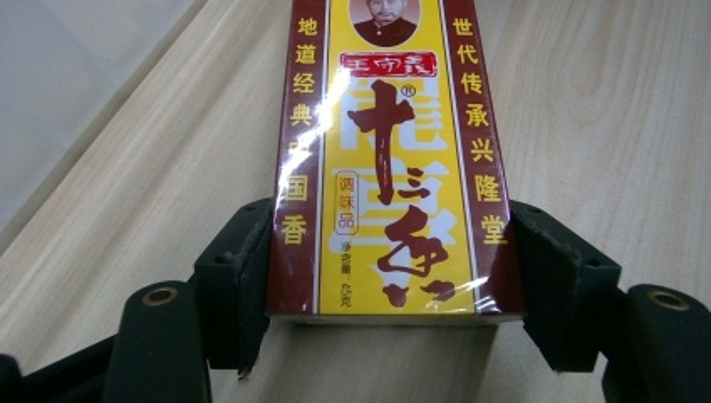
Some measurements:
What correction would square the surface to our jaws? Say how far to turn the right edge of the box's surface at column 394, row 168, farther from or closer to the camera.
0 deg.
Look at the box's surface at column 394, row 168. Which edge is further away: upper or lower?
The upper edge.
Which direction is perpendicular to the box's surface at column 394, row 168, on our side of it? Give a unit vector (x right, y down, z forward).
x=-0.01, y=-0.37, z=-0.93
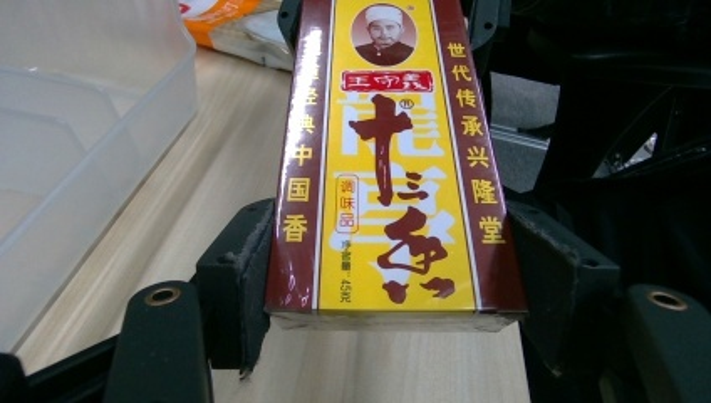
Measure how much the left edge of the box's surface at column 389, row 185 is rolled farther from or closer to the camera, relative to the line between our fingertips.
0 deg.
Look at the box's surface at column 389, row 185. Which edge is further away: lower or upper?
The upper edge.
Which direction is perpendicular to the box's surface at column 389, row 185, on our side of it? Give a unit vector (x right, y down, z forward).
x=0.00, y=-0.49, z=-0.87
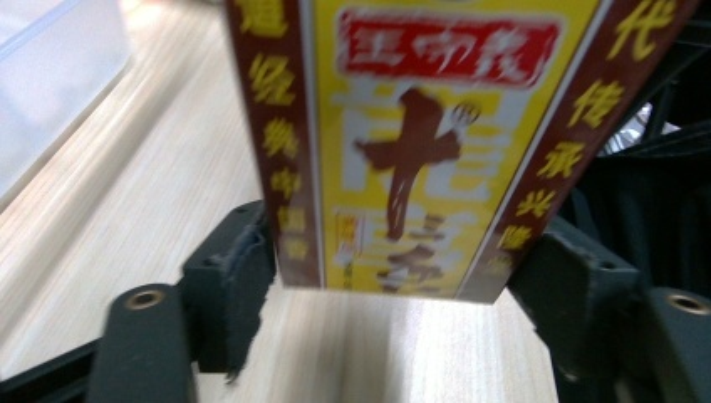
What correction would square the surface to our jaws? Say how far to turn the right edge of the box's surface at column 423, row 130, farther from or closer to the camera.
Turn it 4 deg farther from the camera.
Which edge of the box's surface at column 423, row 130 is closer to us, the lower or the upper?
The upper edge.
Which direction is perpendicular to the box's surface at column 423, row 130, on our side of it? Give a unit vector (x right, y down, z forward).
x=-0.06, y=0.70, z=-0.71
